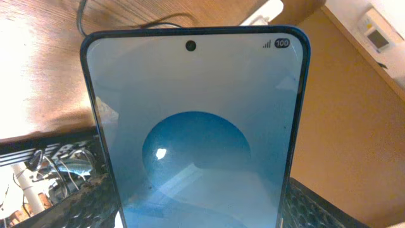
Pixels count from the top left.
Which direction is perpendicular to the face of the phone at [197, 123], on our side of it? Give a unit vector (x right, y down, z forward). (-0.04, 0.36, -0.93)
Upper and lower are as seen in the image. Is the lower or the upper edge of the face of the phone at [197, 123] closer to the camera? Upper
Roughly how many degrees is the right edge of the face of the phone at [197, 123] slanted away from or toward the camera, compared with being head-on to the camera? 4° toward
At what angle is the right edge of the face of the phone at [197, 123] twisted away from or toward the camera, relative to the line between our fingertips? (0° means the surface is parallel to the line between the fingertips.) 2° toward
